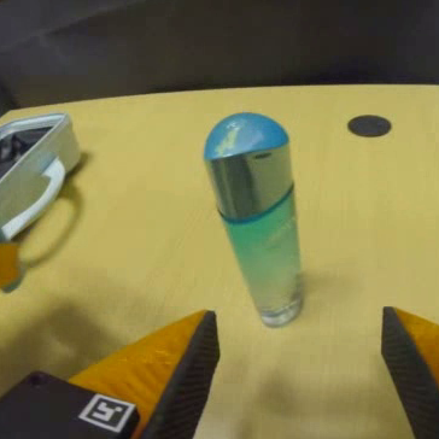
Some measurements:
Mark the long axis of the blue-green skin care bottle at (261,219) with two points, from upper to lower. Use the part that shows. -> (239,113) and (286,325)
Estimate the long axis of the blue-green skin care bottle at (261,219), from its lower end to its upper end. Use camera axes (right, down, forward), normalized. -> x=-0.20, y=-0.73, z=-0.65
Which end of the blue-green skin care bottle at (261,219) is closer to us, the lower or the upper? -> the upper end
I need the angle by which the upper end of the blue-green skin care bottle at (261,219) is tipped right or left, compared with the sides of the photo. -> left by 13°
